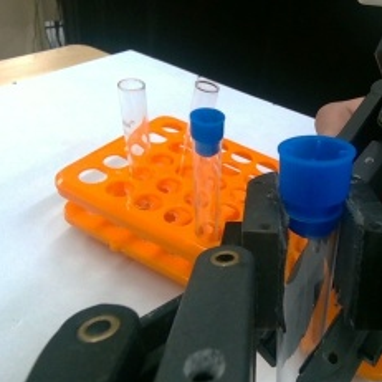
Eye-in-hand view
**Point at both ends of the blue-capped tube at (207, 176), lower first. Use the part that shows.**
(208, 242) and (206, 108)

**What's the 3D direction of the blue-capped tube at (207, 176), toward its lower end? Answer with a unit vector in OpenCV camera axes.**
(0.04, 0.73, 0.68)

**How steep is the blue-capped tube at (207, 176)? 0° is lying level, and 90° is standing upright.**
82°.

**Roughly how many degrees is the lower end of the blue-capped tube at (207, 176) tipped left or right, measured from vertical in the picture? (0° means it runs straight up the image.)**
Right by 1°.

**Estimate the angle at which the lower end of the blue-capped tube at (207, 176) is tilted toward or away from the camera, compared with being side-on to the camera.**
Away by 42°.

